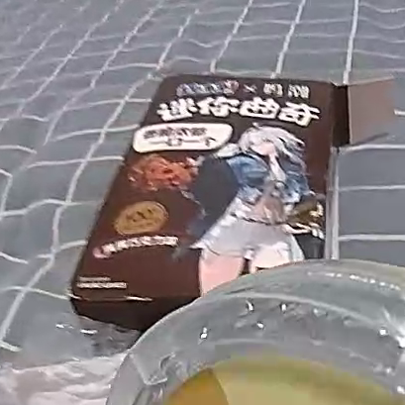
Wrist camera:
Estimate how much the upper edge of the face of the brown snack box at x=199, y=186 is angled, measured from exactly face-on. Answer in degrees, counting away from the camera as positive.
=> 52
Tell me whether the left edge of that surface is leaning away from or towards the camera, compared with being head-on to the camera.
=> away
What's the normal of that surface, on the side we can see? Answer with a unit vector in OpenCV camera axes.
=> (-0.12, -0.77, -0.63)
